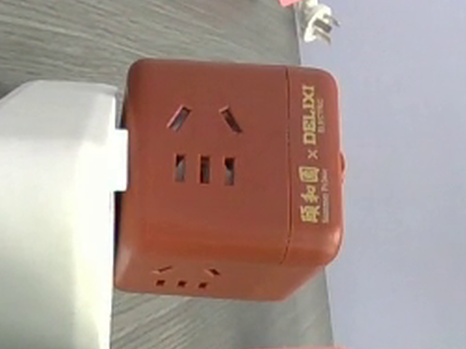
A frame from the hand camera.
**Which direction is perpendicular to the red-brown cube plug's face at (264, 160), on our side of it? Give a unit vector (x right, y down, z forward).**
x=0.25, y=-0.39, z=-0.88

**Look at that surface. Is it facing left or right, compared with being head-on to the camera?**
right

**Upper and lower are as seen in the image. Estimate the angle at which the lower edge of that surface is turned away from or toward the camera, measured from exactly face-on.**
25 degrees toward the camera

